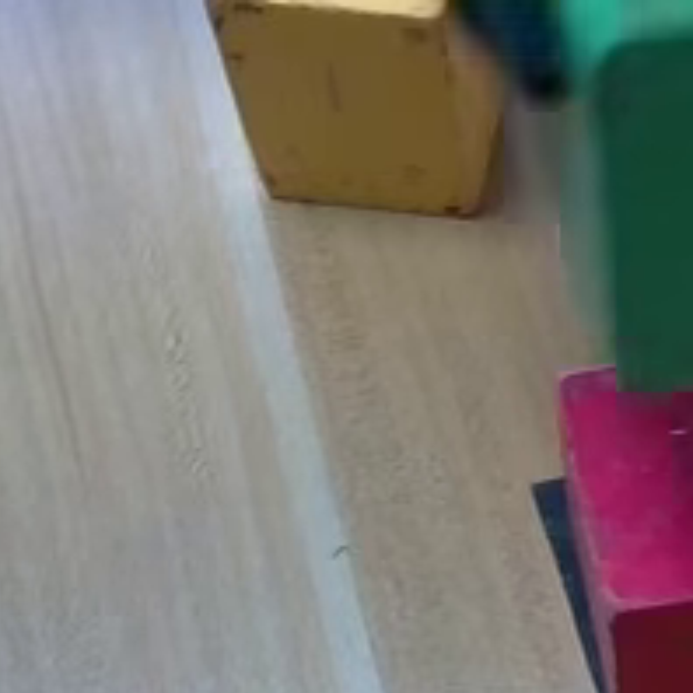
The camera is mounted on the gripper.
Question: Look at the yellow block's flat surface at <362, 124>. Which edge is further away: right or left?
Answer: left

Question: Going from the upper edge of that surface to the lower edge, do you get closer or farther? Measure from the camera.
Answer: farther

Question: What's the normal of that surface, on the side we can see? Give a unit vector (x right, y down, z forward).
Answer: [-0.22, 0.71, -0.67]

